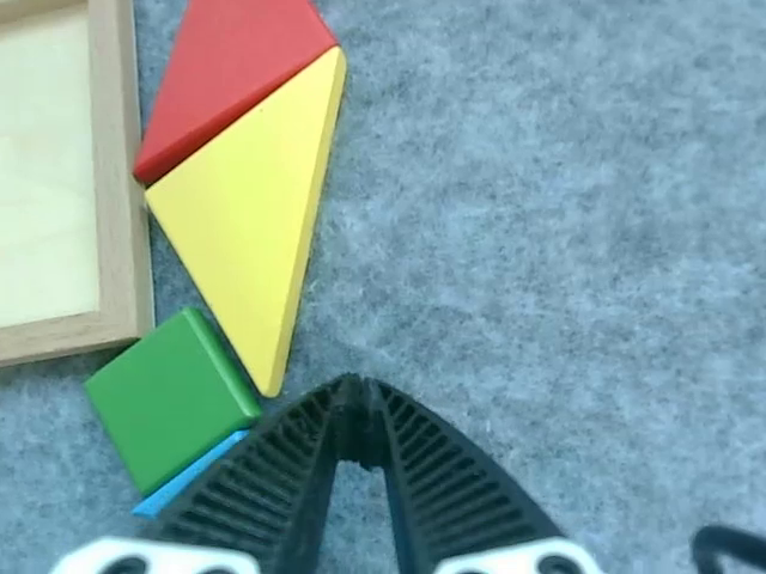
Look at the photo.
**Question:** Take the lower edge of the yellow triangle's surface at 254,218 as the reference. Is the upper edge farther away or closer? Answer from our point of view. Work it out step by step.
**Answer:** Normal (right, down, forward): [-0.21, -0.18, -0.96]
Result: farther away

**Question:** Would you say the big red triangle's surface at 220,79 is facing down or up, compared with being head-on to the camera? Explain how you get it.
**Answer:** Normal (right, down, forward): [-0.18, -0.18, -0.97]
Result: up

